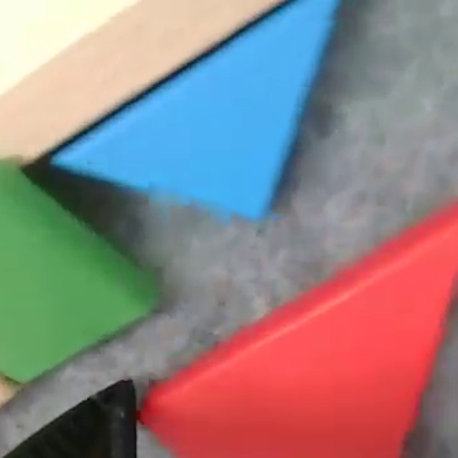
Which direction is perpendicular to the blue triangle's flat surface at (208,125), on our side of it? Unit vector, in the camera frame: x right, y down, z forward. (-0.05, 0.40, -0.92)
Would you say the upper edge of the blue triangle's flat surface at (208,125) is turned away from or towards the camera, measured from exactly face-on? Towards.
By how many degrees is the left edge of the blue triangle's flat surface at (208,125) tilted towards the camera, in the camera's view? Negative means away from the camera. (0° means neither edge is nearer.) -5
